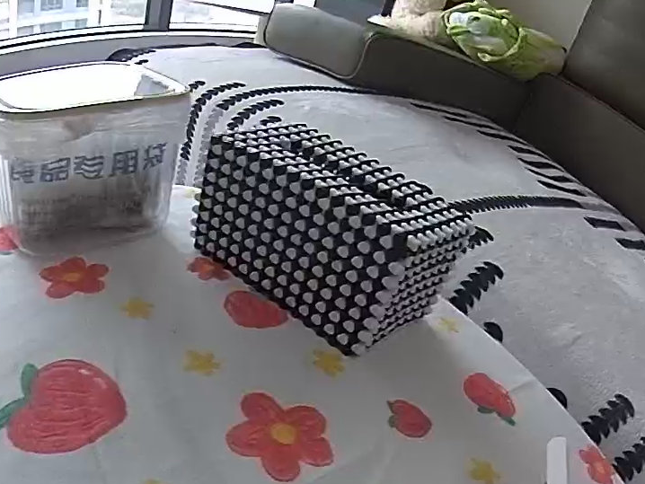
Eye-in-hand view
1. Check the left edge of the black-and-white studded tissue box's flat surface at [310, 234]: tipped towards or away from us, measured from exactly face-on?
away
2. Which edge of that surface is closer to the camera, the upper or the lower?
upper
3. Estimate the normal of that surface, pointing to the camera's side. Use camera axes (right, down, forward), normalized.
(-0.59, 0.22, -0.78)
